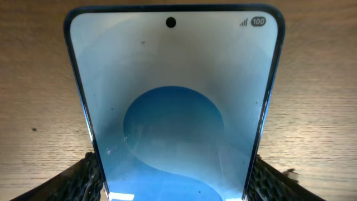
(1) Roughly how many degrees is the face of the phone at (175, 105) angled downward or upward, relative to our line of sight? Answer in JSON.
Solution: {"direction": "down", "degrees": 26}
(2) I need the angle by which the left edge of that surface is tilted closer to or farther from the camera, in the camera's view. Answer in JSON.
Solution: {"direction": "farther", "degrees": 3}
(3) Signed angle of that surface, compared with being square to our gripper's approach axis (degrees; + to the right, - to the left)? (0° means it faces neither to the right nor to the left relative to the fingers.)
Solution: -2
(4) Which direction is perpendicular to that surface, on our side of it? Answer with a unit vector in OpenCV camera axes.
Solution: x=-0.04, y=0.41, z=-0.91
